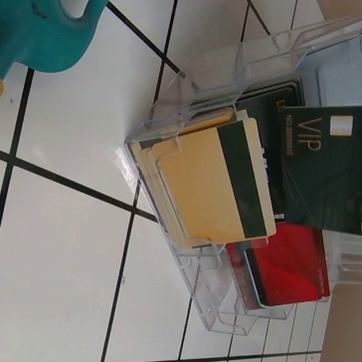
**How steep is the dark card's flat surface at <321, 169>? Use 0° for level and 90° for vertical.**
87°

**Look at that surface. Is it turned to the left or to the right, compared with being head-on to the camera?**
left

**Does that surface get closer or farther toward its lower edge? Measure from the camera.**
farther

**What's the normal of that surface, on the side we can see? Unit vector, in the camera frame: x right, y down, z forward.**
(-0.36, 0.59, -0.72)

